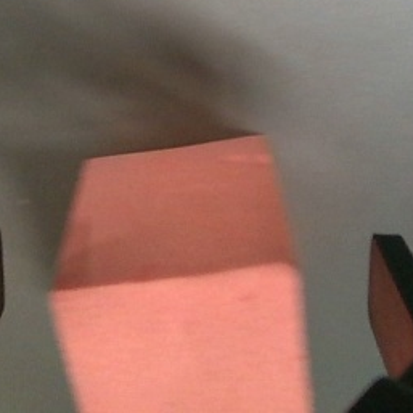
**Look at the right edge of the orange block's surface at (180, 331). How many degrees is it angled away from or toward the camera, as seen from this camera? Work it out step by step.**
Normal (right, down, forward): x=0.04, y=0.54, z=-0.84
Result: 0 degrees

